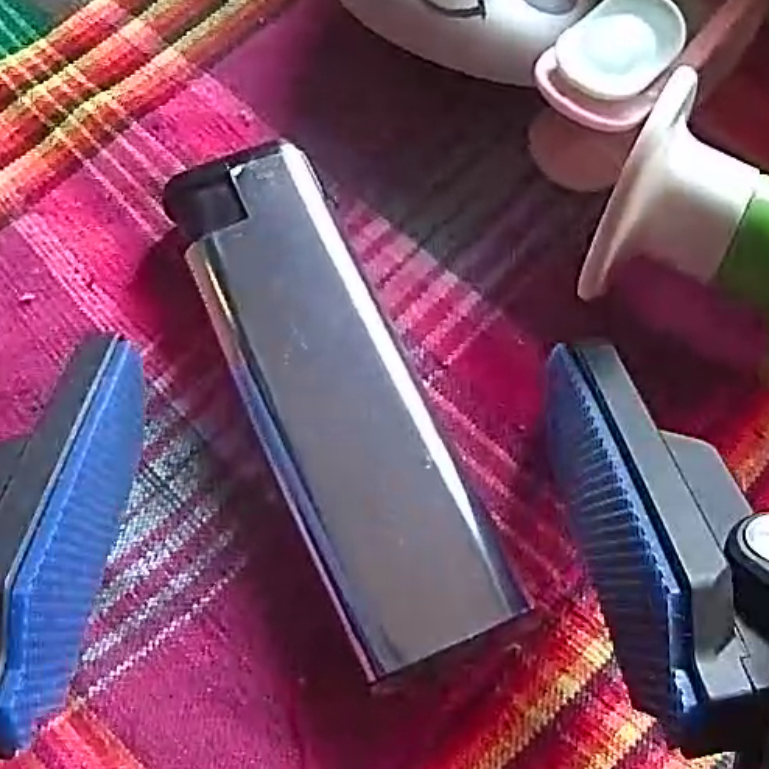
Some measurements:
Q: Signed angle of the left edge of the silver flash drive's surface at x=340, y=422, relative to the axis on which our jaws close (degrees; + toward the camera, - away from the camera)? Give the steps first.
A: Normal (right, down, forward): [-0.02, -0.31, -0.95]
Line between the fingertips: [1.00, -0.01, 0.05]
Result: -4
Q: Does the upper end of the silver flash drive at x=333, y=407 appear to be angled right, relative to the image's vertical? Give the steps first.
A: Ends: upper x=226, y=155; lower x=446, y=654
Result: no
